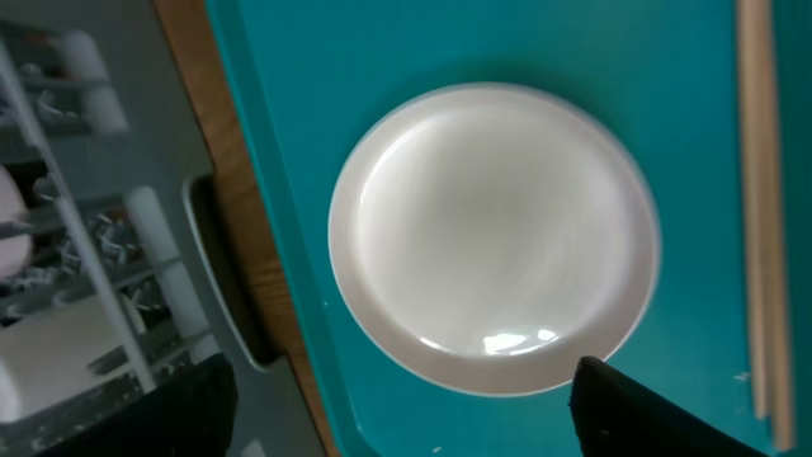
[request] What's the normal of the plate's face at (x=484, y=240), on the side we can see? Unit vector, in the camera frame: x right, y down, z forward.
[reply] x=-0.29, y=0.27, z=-0.92
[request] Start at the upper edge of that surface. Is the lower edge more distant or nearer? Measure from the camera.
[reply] more distant
